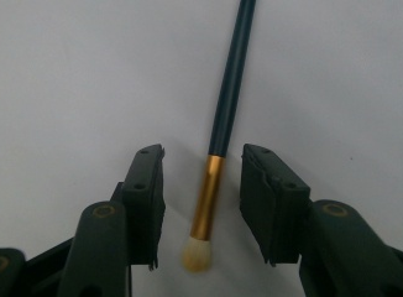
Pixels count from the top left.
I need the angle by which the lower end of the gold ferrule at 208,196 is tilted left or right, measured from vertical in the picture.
11° left.
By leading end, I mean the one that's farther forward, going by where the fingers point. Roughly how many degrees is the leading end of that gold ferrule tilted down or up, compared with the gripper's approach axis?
72° up.
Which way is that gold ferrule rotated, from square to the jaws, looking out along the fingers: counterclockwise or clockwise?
Clockwise.
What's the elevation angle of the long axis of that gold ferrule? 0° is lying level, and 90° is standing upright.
3°.
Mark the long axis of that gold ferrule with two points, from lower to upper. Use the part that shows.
199,239 and 215,156
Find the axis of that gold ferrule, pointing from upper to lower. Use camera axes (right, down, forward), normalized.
[-0.19, 0.98, -0.01]
